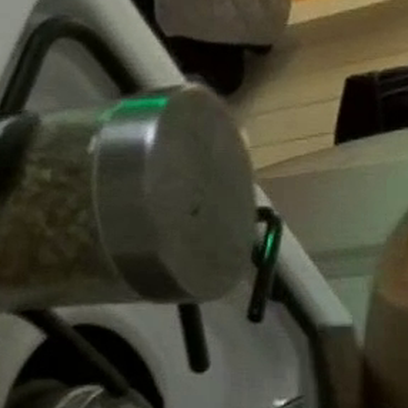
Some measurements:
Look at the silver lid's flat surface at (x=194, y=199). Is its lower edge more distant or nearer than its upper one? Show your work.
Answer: Normal (right, down, forward): x=0.84, y=-0.10, z=-0.54
Result: nearer
